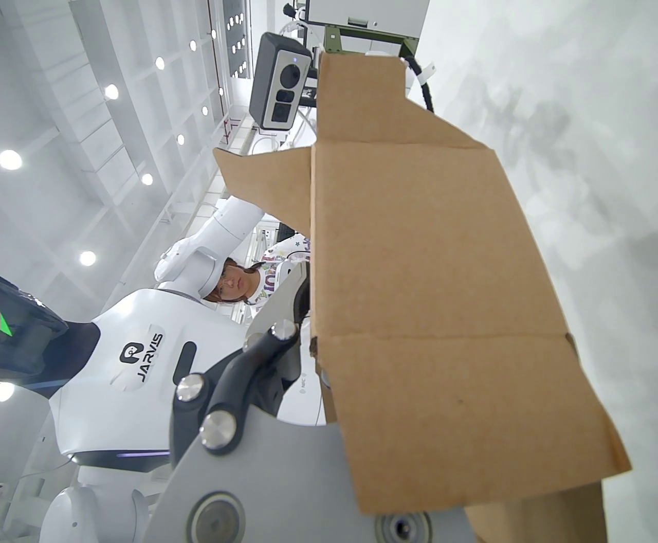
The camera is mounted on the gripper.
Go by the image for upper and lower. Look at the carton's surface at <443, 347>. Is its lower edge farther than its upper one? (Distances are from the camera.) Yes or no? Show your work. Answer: Normal (right, down, forward): x=0.03, y=-0.48, z=-0.88
Result: no
